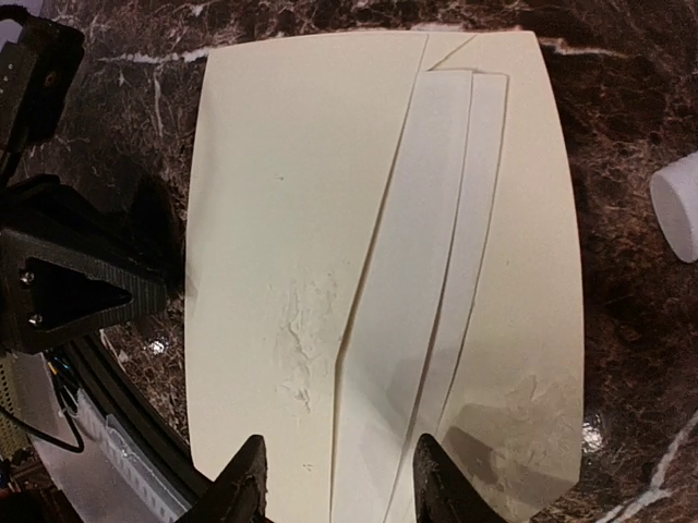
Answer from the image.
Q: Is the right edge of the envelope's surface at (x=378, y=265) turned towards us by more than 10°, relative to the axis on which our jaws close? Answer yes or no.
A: Yes
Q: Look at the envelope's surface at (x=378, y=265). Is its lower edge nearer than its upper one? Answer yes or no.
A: No
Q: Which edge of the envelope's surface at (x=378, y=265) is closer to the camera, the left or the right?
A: The right edge
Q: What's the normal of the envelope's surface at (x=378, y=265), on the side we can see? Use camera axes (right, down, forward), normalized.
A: (-0.47, 0.12, -0.87)
